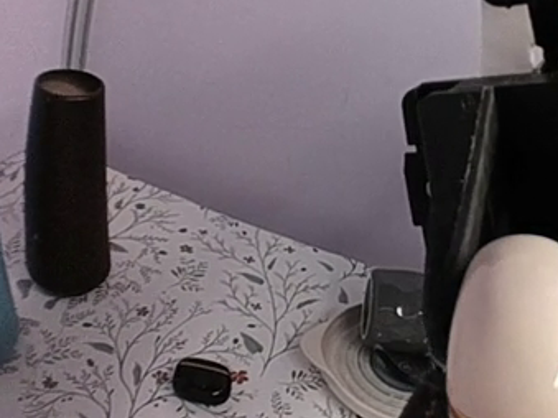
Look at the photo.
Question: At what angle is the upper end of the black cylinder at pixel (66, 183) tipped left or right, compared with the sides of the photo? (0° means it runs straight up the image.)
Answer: left by 2°

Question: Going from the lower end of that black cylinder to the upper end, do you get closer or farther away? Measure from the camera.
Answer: closer

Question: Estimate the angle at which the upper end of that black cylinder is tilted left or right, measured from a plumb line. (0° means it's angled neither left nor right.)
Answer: left by 1°

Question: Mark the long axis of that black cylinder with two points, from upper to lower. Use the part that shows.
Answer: (68, 70) and (75, 295)

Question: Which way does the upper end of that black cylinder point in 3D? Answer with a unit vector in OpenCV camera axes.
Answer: (0.13, -0.87, -0.48)

